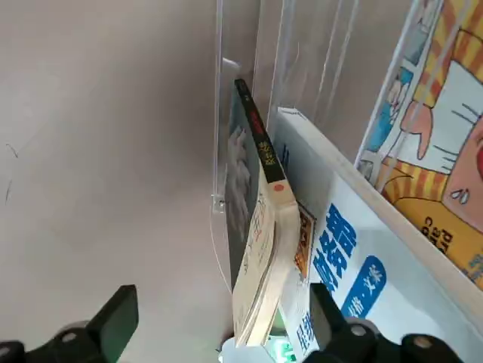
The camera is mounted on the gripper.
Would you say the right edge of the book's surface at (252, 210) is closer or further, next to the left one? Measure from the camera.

closer

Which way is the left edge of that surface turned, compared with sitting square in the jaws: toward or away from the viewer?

away from the viewer

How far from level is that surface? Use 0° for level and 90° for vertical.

81 degrees

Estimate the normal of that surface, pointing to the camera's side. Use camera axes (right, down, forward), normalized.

[-0.98, -0.01, -0.20]

